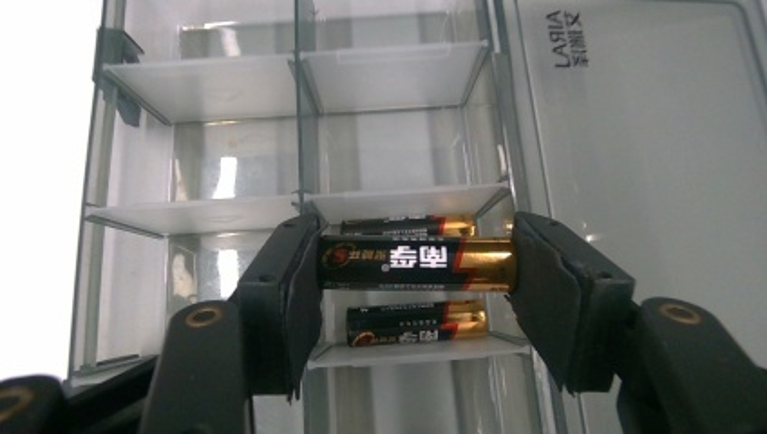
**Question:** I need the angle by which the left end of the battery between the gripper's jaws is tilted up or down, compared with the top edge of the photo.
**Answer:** 1° up

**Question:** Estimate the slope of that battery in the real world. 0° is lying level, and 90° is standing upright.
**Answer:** 0°

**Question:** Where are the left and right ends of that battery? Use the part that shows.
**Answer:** column 318, row 261 and column 514, row 265

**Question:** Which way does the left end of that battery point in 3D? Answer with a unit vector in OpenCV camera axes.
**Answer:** [-1.00, -0.02, 0.01]

